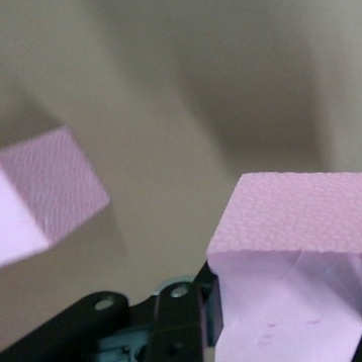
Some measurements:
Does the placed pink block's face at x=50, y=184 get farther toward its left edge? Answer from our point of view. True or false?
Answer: False
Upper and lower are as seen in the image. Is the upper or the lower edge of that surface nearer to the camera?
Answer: The lower edge
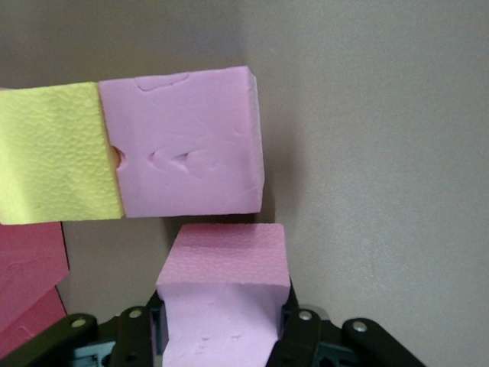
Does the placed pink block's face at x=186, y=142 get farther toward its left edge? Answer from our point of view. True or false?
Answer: True
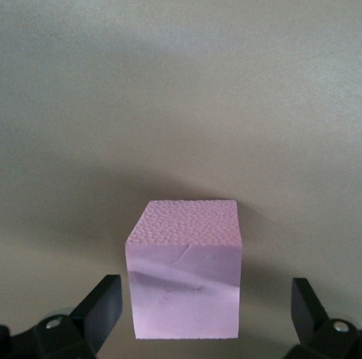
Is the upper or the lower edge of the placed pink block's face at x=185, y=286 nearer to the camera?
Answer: The upper edge
